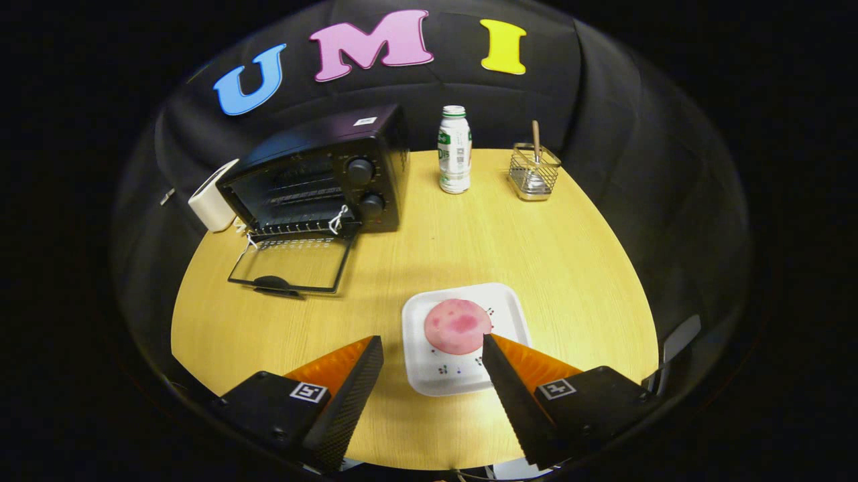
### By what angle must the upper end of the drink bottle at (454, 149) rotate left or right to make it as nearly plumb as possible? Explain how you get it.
Ends: upper (451, 105); lower (455, 193)
Axis, lower to upper (right, down, forward): (-0.09, -0.71, -0.70)
Up: (-0.09, -0.62, -0.78)
Result: 0°.

